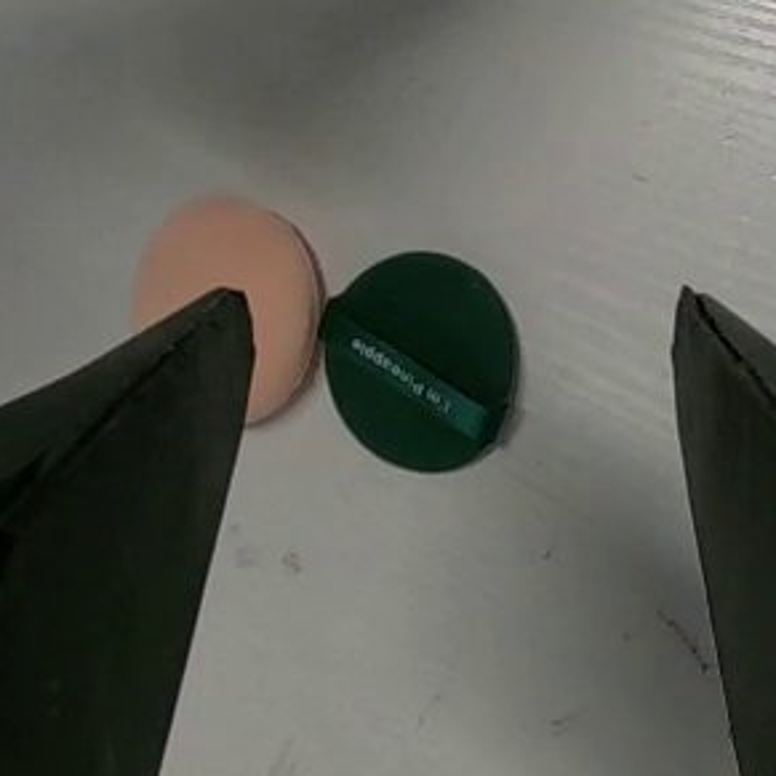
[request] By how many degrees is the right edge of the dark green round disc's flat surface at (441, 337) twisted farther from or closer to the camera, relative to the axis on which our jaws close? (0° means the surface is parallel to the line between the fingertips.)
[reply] 23° closer to the camera
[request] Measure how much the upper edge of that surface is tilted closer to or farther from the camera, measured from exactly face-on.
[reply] 1° closer to the camera
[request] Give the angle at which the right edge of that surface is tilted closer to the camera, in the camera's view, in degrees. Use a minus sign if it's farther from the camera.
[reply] 27
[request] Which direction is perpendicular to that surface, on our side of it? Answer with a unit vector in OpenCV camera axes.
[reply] (-0.49, 0.06, -0.87)
